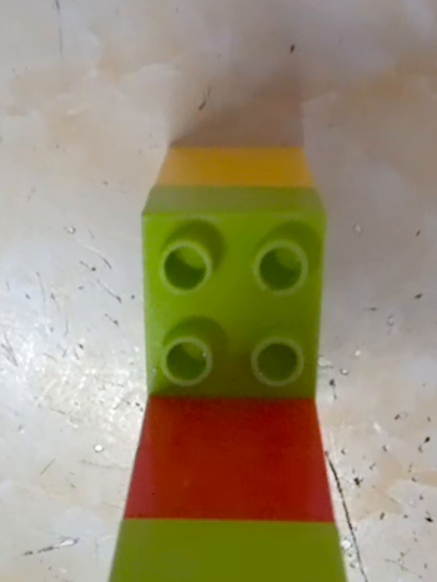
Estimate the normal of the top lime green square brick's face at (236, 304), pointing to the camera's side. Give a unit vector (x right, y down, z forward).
(0.03, 0.16, -0.99)
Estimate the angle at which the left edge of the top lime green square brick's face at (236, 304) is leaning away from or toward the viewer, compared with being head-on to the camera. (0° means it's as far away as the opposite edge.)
3° toward
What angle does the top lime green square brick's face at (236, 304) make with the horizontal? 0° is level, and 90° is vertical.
9°
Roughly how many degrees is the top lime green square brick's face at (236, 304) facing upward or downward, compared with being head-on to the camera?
10° down
